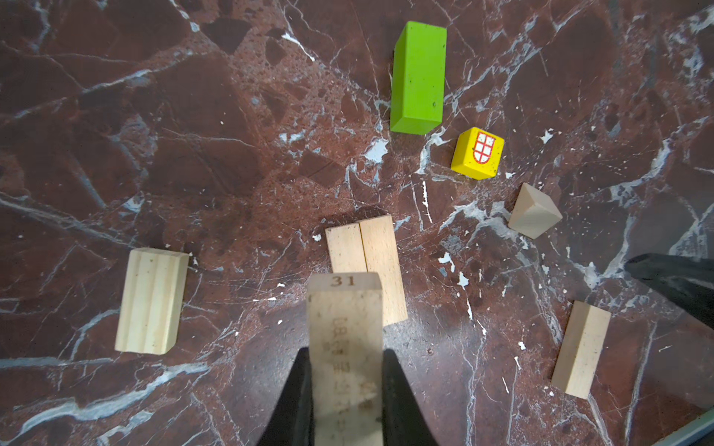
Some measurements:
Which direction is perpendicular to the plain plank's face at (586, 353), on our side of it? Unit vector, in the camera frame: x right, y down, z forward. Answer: (0.17, 0.02, -0.98)
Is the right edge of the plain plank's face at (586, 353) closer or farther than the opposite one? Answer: Farther
